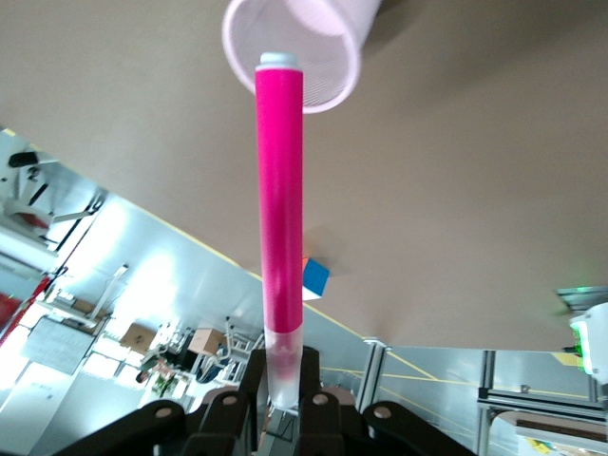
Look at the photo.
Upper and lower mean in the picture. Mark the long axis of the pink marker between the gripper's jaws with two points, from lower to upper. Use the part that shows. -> (284, 409) and (279, 52)
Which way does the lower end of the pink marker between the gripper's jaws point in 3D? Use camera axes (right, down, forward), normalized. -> (-0.01, 0.90, 0.43)
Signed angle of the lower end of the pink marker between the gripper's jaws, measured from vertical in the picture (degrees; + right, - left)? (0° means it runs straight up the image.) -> 1
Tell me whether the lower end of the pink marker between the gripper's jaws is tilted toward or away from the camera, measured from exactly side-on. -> away
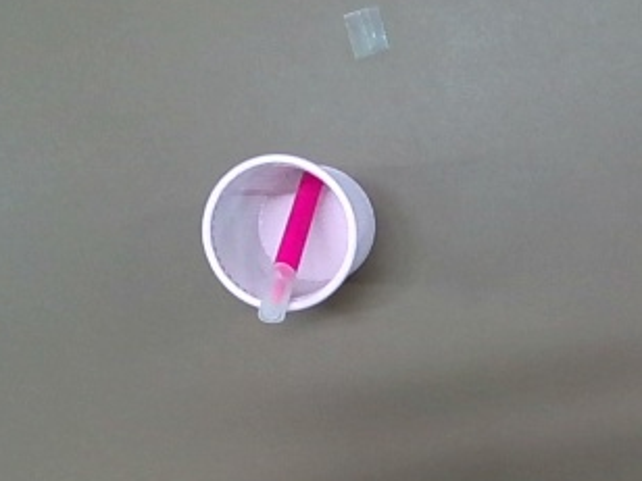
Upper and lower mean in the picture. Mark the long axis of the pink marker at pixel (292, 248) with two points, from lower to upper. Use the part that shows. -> (269, 322) and (314, 174)
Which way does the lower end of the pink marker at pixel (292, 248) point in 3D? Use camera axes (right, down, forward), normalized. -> (-0.19, 0.69, -0.70)
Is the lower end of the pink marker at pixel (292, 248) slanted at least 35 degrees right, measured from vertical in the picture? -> no
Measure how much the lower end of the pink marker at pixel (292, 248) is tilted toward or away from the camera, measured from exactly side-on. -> 44 degrees toward
